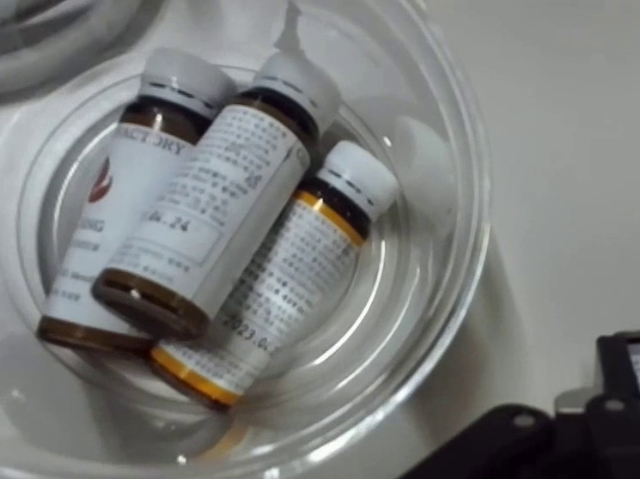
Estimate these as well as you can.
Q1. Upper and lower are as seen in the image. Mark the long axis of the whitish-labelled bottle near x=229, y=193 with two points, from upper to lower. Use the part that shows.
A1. x=313, y=63 and x=140, y=328

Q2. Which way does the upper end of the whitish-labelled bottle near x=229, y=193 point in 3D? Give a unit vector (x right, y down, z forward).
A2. [0.43, -0.81, 0.41]

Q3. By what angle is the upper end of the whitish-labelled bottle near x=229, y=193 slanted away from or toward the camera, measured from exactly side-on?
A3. 25 degrees away

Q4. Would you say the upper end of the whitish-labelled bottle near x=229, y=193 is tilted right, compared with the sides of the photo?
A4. yes

